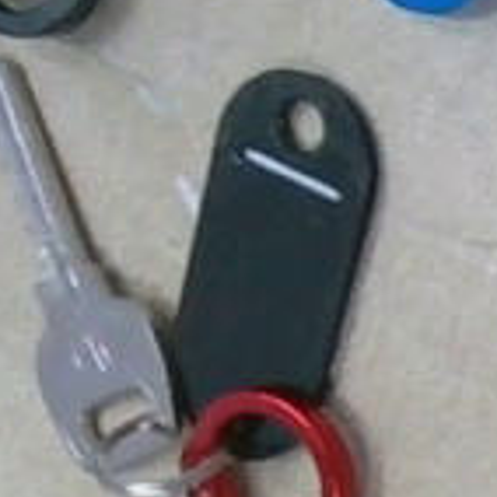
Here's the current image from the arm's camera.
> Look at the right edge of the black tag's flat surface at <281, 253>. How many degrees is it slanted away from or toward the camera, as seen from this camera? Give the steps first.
Normal (right, down, forward): (-0.65, 0.03, -0.76)
Result: toward by 39 degrees
